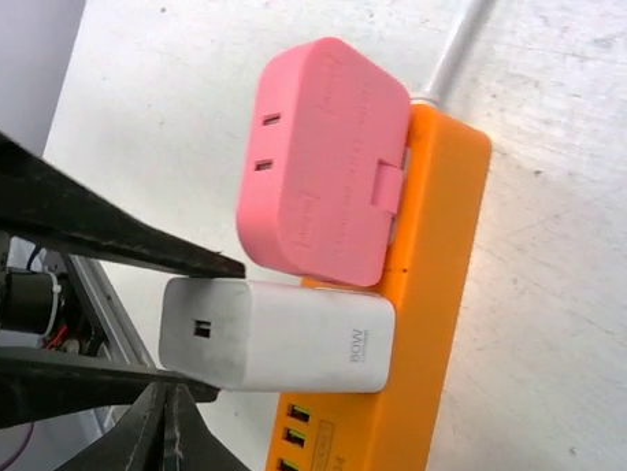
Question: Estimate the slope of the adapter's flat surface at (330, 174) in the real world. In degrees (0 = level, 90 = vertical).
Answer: 88 deg

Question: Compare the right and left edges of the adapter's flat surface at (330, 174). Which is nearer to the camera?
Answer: The left edge

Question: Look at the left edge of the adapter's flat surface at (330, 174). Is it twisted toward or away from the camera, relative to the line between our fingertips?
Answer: Toward the camera

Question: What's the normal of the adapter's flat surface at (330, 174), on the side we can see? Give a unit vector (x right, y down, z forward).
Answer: (0.70, 0.00, -0.71)

